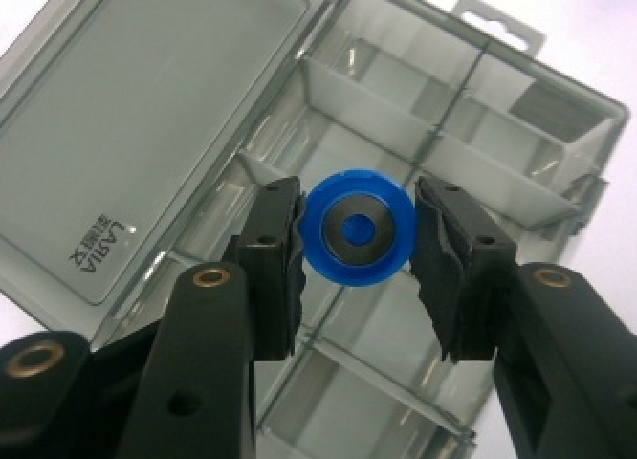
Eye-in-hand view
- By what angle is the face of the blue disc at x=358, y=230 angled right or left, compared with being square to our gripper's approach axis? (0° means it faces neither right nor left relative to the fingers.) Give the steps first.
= Normal (right, down, forward): (-0.03, 0.22, -0.97)
Fingers: (0.03, -0.30, 0.95)
Result: 0 degrees.
